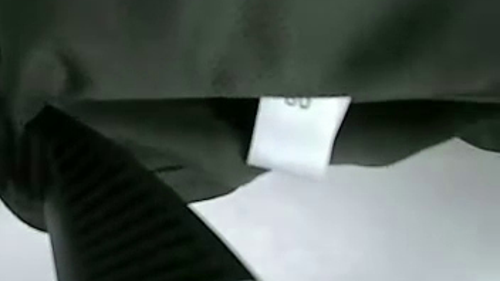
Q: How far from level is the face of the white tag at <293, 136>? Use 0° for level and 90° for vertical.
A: 3 degrees
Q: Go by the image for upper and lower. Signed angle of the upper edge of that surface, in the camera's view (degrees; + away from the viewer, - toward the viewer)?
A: -28
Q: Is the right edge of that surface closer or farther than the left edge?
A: farther
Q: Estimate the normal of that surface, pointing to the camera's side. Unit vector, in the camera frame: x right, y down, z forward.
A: x=0.18, y=0.47, z=-0.87
